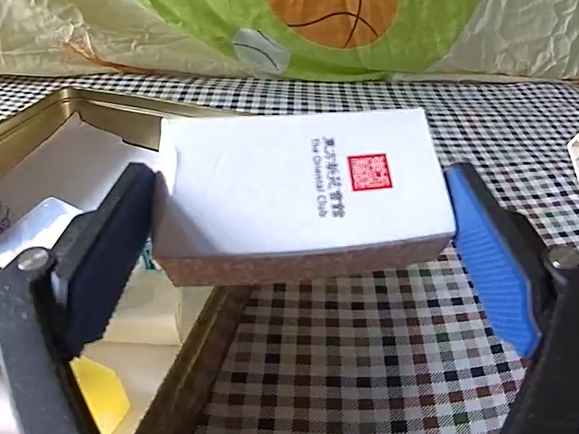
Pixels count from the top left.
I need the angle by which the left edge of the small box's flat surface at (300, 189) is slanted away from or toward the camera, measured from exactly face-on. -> 2 deg toward the camera.
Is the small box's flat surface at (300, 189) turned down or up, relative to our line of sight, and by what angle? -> 27 deg up.
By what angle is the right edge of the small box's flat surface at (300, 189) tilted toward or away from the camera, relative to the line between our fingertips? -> 1 deg away from the camera.
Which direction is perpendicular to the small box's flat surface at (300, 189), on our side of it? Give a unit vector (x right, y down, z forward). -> (0.01, -0.39, -0.92)
